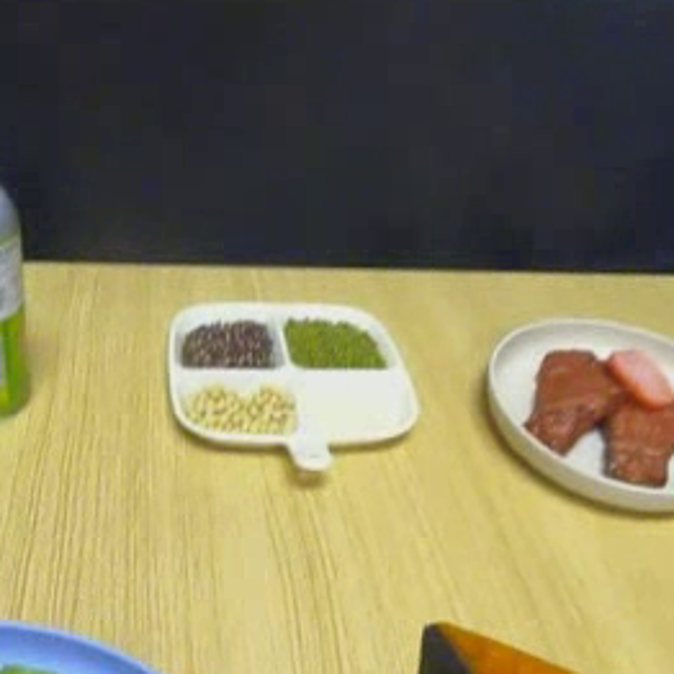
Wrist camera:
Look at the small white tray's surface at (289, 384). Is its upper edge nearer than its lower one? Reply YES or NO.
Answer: NO
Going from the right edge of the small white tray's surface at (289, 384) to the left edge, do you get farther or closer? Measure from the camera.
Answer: Closer
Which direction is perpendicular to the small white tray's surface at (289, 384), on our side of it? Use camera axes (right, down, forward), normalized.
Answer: x=0.12, y=-0.82, z=-0.57
